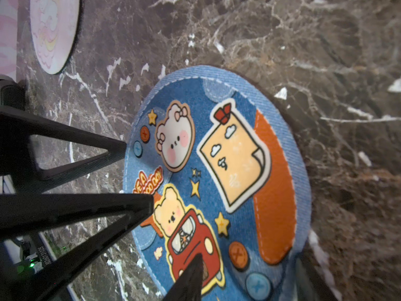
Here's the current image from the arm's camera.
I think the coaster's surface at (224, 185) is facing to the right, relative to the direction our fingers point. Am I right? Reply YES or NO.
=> NO
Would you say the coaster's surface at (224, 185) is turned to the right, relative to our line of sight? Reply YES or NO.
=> NO
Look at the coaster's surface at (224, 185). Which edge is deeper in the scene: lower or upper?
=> the lower edge
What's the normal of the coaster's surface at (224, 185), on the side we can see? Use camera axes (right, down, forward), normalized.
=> x=-0.67, y=0.08, z=-0.74
